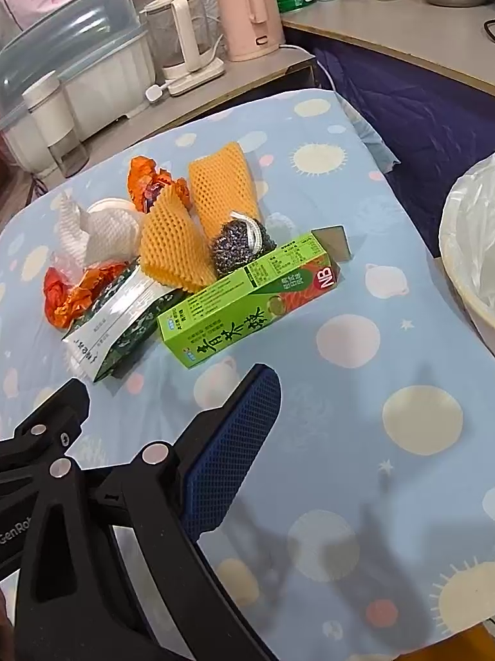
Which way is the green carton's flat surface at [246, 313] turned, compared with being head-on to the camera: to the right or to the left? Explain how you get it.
Normal (right, down, forward): [0.31, 0.64, -0.70]
Result: right
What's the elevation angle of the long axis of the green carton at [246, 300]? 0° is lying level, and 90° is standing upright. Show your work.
Ends: right [330, 256]; left [166, 347]
Axis, left to right (right, down, forward): [0.87, -0.48, -0.06]
Up: [-0.34, -0.51, -0.79]
Result: 0 degrees
